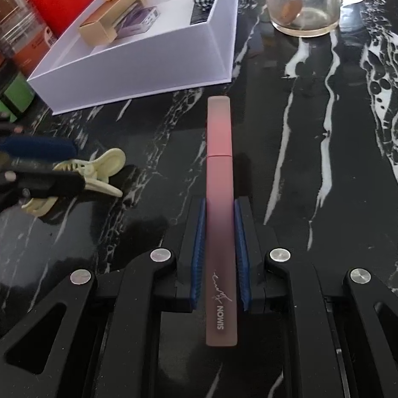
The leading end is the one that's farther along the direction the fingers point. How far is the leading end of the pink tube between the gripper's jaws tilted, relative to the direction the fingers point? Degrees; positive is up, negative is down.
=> 41
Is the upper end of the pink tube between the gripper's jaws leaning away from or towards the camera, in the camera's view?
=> Away.
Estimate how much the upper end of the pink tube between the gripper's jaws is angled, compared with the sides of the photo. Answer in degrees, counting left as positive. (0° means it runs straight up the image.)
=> 1
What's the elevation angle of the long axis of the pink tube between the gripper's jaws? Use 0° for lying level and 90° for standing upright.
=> 4 deg.
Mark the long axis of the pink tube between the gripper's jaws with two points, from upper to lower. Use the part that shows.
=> x=218, y=96 and x=221, y=346
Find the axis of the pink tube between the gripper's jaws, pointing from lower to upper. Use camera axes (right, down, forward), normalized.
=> x=0.02, y=-0.94, z=0.34
